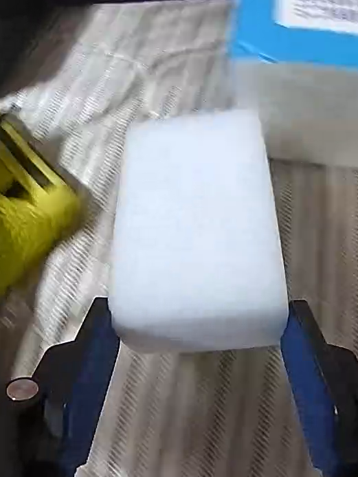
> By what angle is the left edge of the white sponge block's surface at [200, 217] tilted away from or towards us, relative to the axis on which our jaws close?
away by 8°
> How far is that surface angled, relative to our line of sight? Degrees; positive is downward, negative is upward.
-32
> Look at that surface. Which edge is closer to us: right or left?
right
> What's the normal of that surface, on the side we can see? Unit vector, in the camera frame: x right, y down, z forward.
[-0.17, -0.48, -0.86]
